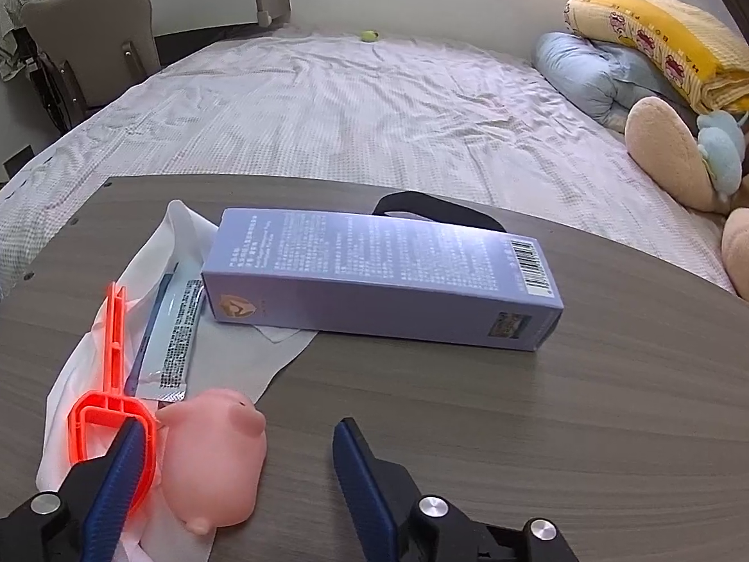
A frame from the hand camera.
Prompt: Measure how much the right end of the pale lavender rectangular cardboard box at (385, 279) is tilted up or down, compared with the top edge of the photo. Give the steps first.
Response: Ends: right (563, 310); left (203, 260)
Result: down by 8 deg

